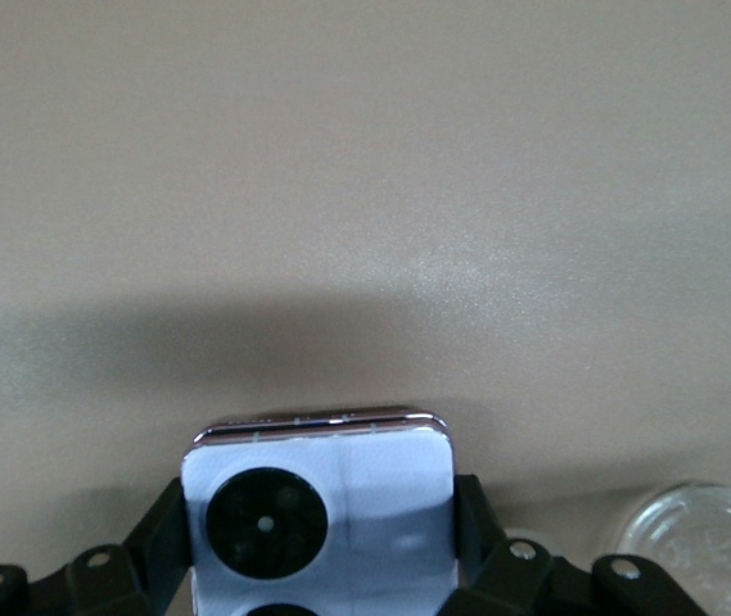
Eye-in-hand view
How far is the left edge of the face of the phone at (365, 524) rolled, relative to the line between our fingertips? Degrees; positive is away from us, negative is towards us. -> -4
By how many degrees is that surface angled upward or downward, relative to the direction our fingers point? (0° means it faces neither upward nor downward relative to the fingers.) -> 2 degrees up
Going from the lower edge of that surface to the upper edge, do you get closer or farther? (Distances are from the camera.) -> closer
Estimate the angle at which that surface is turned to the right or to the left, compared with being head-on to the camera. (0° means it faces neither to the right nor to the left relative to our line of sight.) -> 6 degrees right
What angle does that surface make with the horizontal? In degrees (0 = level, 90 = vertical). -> 7 degrees
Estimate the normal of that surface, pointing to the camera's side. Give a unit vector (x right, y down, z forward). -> x=0.09, y=0.08, z=-0.99
